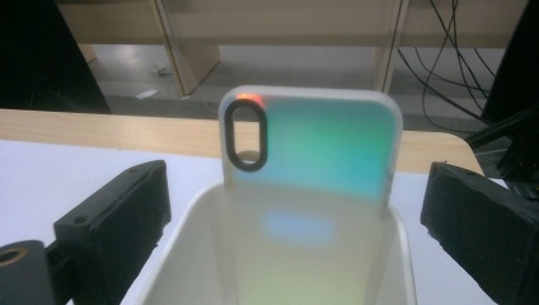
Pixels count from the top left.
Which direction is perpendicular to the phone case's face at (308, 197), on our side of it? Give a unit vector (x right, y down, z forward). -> x=-0.19, y=0.42, z=-0.89
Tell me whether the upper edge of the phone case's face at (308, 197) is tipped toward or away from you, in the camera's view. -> toward
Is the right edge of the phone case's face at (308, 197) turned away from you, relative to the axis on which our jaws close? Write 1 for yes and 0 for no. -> 0
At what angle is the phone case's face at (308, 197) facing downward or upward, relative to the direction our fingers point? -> 8 degrees down
